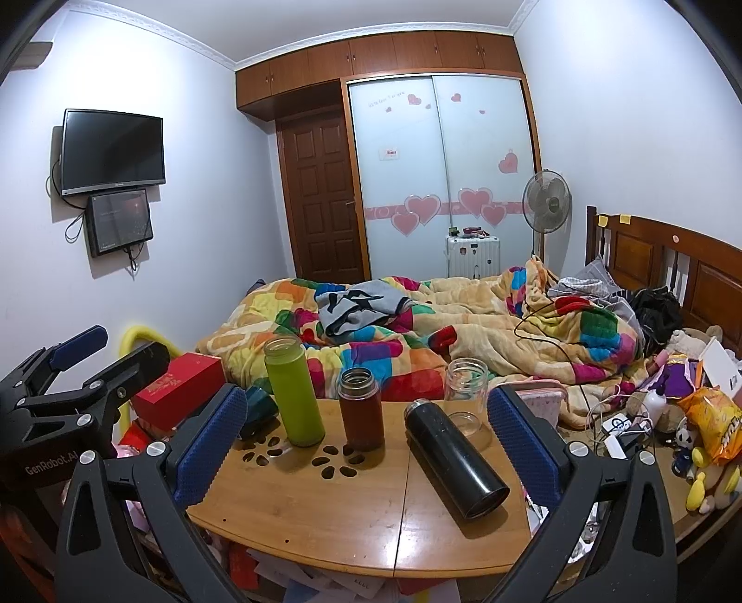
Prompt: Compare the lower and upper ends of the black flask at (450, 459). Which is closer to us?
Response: The lower end

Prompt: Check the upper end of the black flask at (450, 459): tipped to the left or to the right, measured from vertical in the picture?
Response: To the left

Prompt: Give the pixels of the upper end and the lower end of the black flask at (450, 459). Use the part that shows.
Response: (410, 403) and (490, 513)

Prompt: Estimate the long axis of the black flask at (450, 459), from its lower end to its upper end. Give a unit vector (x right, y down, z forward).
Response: [-0.31, -0.31, 0.90]

